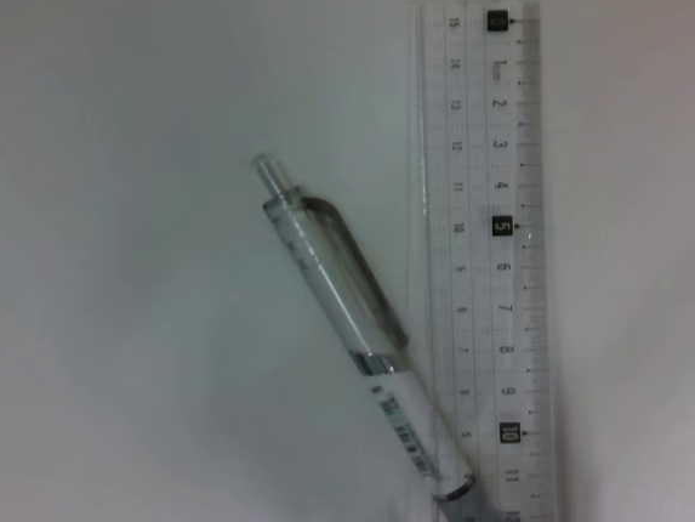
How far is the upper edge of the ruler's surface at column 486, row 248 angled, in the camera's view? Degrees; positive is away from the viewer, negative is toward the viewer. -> -2
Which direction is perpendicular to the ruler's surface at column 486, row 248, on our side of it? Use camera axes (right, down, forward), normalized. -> [-0.08, 0.04, -1.00]
